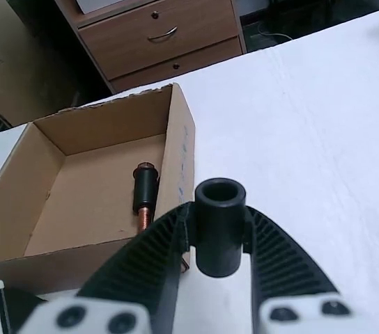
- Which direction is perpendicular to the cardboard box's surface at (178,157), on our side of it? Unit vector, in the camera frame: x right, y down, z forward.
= x=0.94, y=-0.21, z=-0.29
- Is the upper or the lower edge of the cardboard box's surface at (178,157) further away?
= upper
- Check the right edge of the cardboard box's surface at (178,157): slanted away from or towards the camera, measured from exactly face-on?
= away
